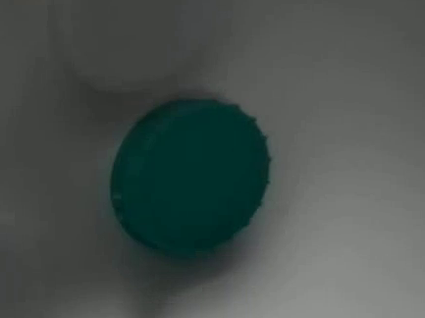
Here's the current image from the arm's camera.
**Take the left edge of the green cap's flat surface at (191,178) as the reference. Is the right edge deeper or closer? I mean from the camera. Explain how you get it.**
Normal (right, down, forward): x=0.52, y=0.04, z=-0.85
Result: deeper

